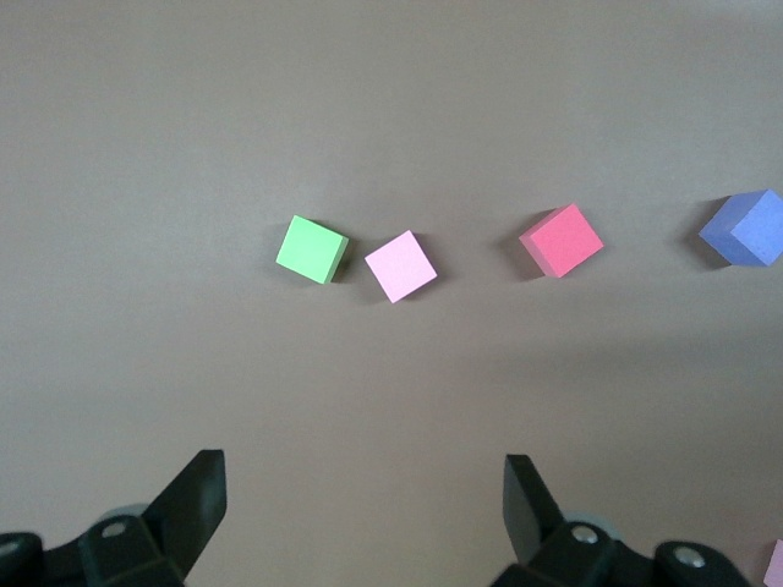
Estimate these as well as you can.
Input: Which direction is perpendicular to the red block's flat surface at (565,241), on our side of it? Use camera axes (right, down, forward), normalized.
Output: [-0.06, 0.04, -1.00]
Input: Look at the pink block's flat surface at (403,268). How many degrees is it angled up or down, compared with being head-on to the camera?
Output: down by 2°
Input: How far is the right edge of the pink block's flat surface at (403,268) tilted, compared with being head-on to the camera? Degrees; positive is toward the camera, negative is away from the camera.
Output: 1
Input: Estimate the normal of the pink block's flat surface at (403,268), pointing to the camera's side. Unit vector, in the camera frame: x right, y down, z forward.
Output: [-0.04, 0.08, -1.00]
